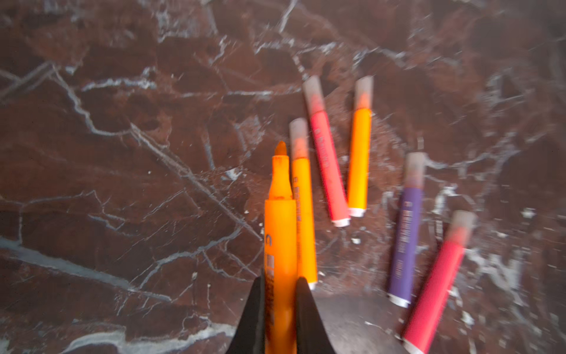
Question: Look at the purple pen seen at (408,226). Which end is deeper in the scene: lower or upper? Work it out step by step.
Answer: Ends: upper (417,152); lower (397,305)
Axis, lower to upper (right, down, forward): [0.31, -0.91, 0.27]
Result: Upper.

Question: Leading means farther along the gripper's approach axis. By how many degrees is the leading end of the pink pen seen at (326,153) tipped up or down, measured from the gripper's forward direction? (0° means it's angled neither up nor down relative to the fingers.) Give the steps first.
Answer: Ends: upper (308,77); lower (342,226)
Axis, lower to upper (right, down, forward): [-0.19, -0.96, 0.20]
Fingers: [-0.02, -0.45, 0.89]
Result: Up by 51 degrees.

